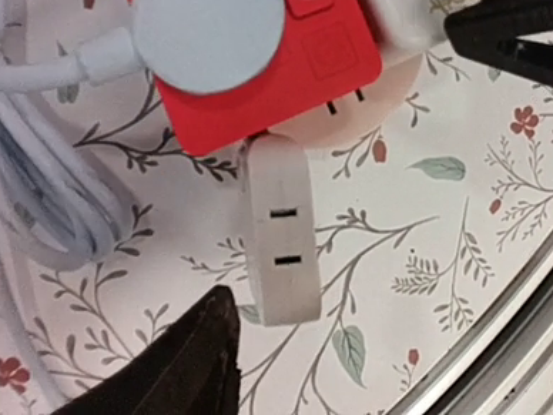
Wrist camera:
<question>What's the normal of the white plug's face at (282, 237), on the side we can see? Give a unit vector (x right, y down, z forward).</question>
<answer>x=0.10, y=0.12, z=-0.99</answer>
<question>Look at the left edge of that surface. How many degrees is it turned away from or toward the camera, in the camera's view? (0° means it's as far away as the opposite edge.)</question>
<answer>toward by 7 degrees</answer>
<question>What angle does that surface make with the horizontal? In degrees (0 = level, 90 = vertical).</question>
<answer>3 degrees</answer>
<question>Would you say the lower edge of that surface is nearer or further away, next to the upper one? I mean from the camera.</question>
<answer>further away</answer>
